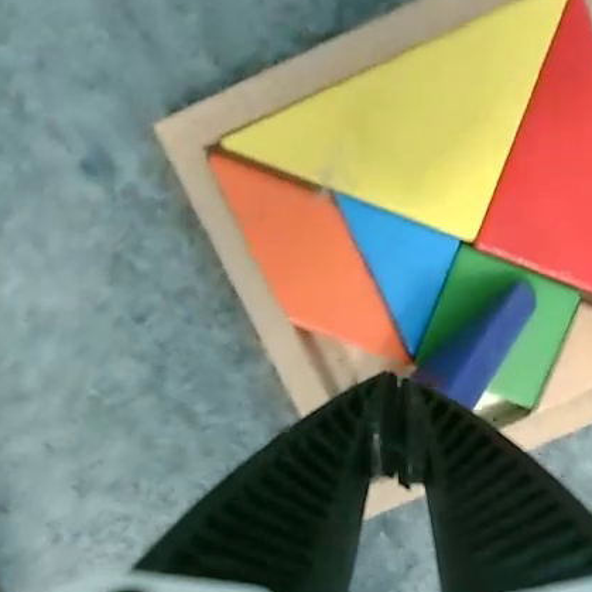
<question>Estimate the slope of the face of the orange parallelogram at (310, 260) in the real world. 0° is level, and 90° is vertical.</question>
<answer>1°</answer>
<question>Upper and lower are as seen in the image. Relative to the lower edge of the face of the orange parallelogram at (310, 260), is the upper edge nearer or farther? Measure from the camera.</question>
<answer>nearer</answer>
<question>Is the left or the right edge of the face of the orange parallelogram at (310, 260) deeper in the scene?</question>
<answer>the left edge</answer>
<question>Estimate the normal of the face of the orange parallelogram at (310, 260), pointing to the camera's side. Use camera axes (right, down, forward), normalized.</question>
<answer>x=-0.19, y=0.22, z=-0.96</answer>
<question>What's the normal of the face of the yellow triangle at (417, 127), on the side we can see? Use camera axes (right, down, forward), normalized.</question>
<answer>x=-0.18, y=0.20, z=-0.96</answer>
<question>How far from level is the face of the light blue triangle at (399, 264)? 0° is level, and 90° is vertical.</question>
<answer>0°</answer>
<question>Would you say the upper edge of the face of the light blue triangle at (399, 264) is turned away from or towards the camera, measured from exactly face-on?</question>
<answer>towards the camera</answer>
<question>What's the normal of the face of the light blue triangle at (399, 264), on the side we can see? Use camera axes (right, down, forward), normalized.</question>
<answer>x=-0.18, y=0.21, z=-0.96</answer>
